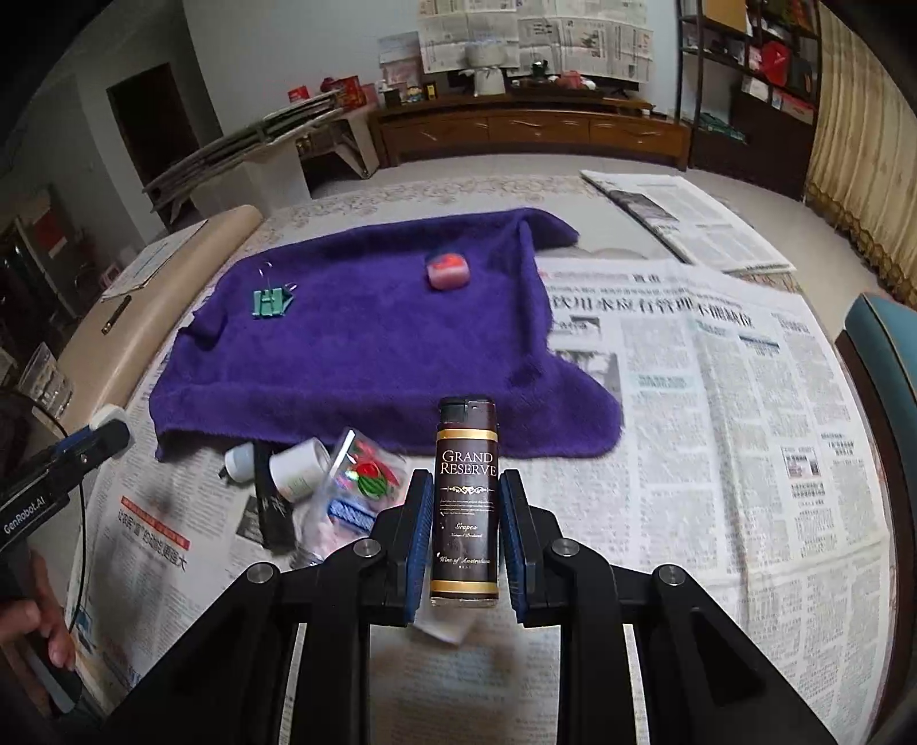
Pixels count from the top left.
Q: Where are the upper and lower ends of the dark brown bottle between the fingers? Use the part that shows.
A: column 468, row 396 and column 461, row 606
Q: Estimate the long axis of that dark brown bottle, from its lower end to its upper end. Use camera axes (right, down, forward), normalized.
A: (0.04, -0.87, 0.50)
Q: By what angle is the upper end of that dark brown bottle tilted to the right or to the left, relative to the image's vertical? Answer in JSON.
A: {"direction": "right", "degrees": 2}
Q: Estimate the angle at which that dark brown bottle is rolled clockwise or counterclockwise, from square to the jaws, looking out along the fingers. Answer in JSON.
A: {"direction": "CW", "degrees": 2}
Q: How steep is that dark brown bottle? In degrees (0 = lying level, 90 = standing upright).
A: 8°
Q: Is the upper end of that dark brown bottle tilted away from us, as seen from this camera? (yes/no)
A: yes
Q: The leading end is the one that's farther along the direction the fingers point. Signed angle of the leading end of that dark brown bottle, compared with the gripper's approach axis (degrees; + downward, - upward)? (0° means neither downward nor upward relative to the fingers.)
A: -48
